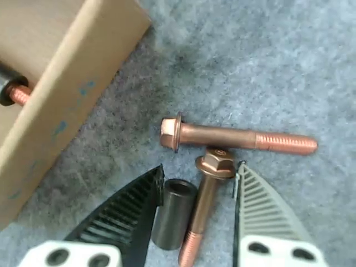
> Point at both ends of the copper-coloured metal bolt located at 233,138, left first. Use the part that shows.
160,130 and 317,147
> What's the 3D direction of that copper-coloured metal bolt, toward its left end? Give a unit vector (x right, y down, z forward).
(-0.99, -0.10, 0.07)
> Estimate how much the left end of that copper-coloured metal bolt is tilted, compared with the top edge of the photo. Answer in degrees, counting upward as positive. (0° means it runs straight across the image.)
6
